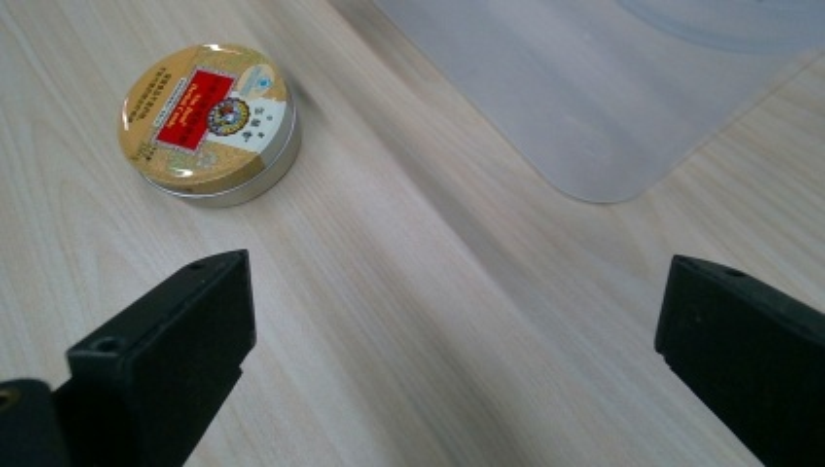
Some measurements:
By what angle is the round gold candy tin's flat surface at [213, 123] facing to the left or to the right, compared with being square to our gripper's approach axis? To the left by 3°
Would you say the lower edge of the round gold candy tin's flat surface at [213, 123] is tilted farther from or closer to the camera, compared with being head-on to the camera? Closer to the camera
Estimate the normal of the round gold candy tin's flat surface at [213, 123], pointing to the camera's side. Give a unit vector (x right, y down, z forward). (-0.03, -0.35, -0.93)
